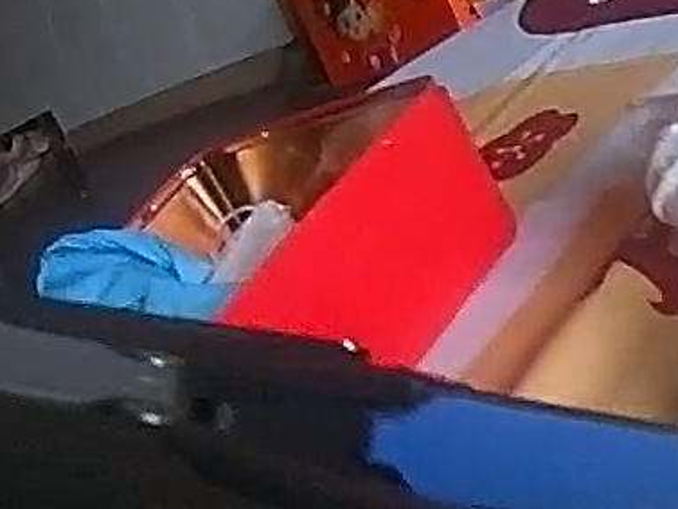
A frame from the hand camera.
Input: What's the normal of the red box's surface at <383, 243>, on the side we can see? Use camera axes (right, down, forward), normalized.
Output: x=0.59, y=-0.12, z=-0.80
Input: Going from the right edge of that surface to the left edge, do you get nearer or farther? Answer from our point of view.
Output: nearer
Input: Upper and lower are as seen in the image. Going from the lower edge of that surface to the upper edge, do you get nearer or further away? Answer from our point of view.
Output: further away
